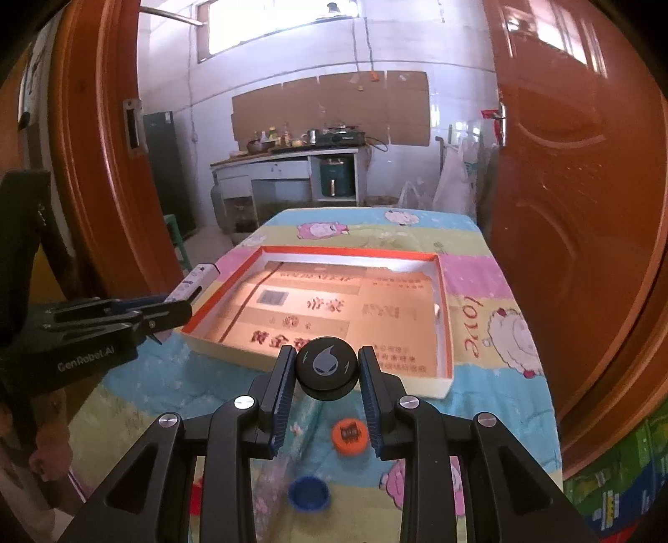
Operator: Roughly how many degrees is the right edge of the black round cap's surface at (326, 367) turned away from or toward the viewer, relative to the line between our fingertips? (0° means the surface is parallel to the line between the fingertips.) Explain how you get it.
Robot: Normal (right, down, forward): [-0.06, -0.65, -0.76]
Line between the fingertips: [1.00, 0.00, 0.02]
Result: 5° toward.
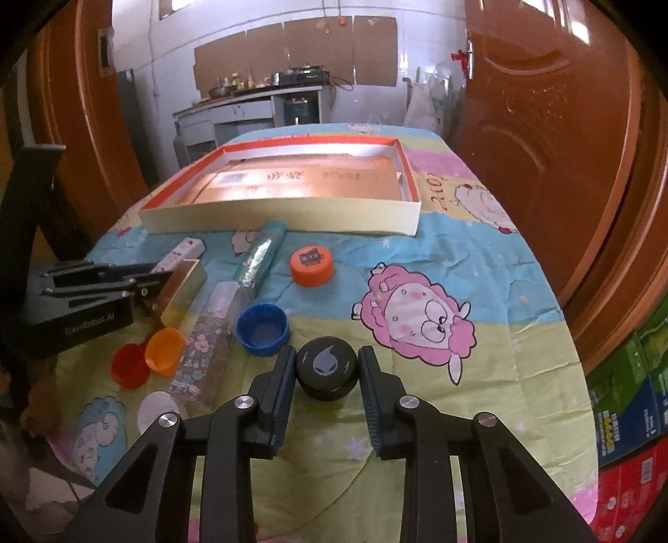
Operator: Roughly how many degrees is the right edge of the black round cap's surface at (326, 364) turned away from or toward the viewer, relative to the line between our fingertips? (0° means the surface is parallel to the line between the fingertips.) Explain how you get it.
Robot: Normal (right, down, forward): [-0.07, -0.73, -0.68]
Line between the fingertips: [1.00, 0.00, 0.02]
Result: 5° toward.
